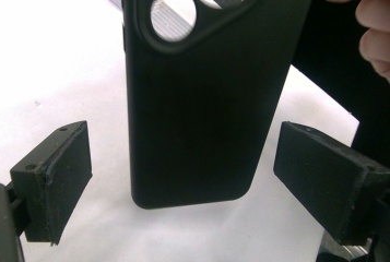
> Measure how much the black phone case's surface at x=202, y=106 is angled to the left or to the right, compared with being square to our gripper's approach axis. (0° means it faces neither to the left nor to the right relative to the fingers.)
11° to the right
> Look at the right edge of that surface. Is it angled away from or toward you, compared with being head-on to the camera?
away from me
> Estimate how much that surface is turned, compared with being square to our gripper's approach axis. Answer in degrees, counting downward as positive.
14
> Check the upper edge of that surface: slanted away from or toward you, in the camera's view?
toward me
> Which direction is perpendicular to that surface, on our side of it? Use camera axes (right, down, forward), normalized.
(0.32, 0.51, -0.80)
